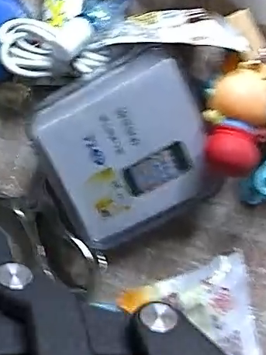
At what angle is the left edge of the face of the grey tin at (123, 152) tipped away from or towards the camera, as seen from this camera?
towards the camera by 4°
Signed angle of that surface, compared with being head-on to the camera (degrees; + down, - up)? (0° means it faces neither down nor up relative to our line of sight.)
18
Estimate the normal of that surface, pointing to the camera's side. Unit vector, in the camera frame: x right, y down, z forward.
(0.08, 0.36, -0.93)
